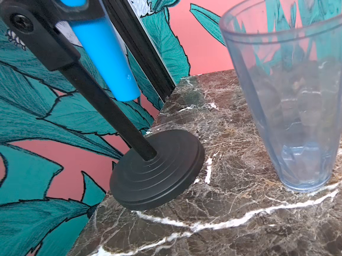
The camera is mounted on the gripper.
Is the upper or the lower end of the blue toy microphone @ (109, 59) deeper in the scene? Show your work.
Ends: upper (82, 9); lower (131, 100)
Axis, lower to upper (right, down, forward): [-0.28, -0.74, -0.62]
Result: The lower end
